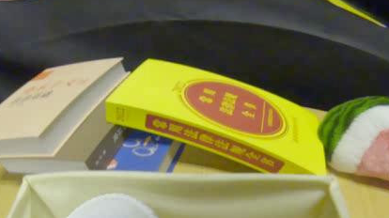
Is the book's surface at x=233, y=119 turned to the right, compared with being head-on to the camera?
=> yep
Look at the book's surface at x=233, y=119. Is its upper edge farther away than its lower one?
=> yep
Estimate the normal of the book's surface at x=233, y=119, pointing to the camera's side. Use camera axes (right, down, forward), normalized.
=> (0.20, -0.78, -0.59)
